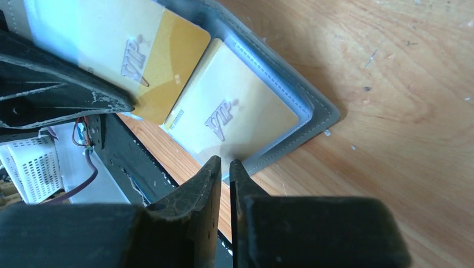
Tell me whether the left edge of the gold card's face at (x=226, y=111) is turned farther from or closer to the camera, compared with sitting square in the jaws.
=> farther from the camera
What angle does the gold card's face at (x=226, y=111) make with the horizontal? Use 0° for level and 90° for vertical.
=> 19 degrees
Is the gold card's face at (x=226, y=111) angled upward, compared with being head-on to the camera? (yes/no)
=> no
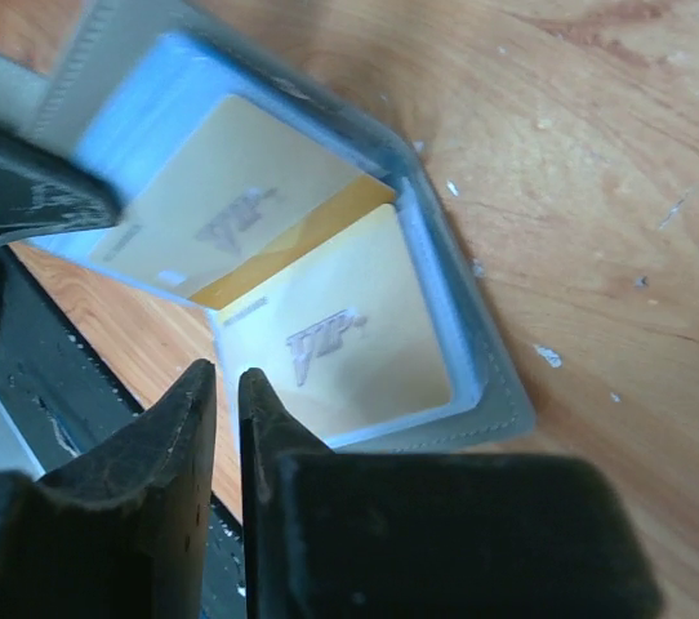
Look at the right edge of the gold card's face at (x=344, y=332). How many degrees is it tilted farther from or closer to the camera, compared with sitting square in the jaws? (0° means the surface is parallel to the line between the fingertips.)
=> 47 degrees closer to the camera
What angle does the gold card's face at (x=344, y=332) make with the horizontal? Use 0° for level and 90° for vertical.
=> 7 degrees
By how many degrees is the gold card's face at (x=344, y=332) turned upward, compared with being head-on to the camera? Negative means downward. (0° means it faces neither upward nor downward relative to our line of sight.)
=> -8
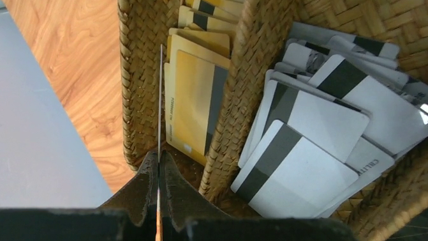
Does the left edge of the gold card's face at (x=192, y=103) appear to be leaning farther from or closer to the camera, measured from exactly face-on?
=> farther from the camera
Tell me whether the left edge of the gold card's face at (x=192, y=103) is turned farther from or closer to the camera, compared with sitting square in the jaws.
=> farther from the camera
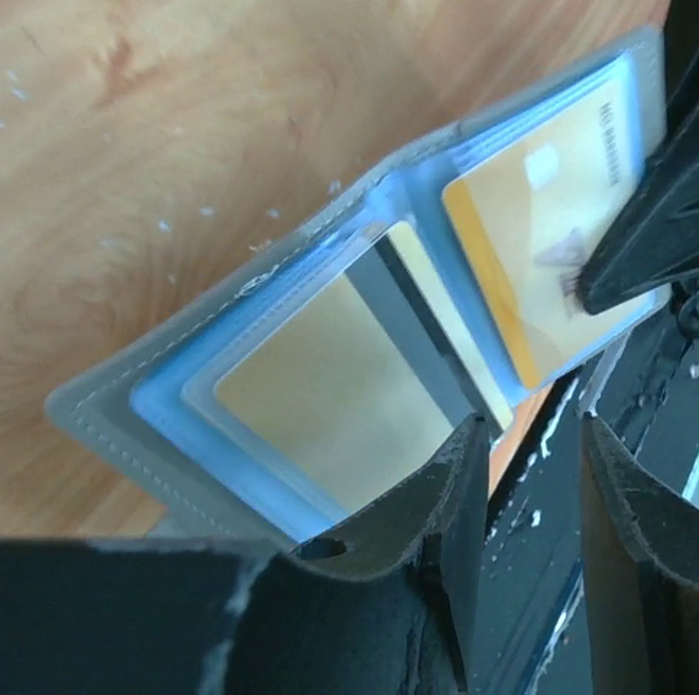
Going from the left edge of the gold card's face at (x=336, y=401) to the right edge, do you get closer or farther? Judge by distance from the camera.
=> farther
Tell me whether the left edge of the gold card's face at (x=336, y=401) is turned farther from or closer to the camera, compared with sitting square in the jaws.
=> closer to the camera
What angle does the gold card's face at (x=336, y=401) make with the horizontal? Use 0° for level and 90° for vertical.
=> 25 degrees
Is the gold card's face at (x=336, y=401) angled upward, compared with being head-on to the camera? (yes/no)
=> no
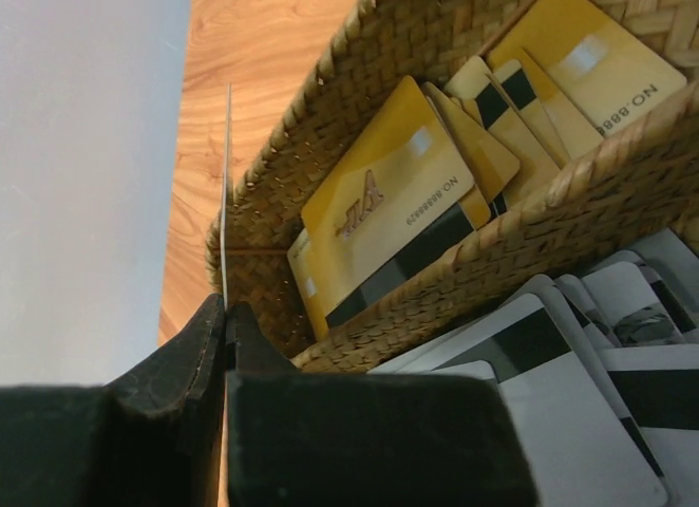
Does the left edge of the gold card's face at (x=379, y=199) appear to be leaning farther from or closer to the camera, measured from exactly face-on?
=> farther from the camera
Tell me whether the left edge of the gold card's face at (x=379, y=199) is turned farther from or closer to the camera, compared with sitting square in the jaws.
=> farther from the camera
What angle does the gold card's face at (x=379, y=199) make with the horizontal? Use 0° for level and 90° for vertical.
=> 1 degree
